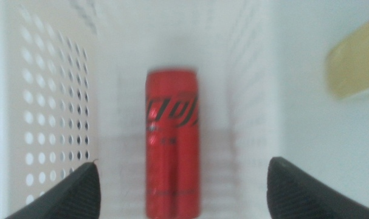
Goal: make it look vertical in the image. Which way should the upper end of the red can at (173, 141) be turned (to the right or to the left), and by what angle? turn it 1° to the right
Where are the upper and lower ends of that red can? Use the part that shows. (171, 68) and (175, 218)
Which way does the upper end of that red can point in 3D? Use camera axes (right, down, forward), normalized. [-0.03, -1.00, 0.09]
